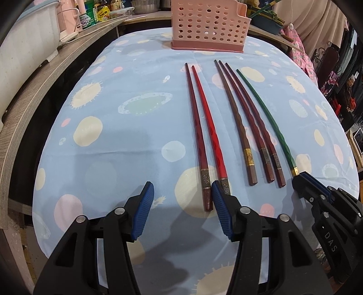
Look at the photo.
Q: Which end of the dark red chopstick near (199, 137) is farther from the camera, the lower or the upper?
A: the upper end
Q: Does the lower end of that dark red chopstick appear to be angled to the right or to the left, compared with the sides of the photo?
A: to the right
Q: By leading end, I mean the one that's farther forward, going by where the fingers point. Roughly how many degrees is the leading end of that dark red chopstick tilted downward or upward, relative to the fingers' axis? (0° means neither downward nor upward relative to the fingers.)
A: upward by 47°
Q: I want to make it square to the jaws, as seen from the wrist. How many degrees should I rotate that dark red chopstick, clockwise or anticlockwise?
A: turn it clockwise by 5°
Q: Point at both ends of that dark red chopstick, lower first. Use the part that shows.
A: (208, 211) and (185, 63)
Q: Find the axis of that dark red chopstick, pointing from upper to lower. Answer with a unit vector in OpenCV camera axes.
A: [0.07, 0.88, -0.47]
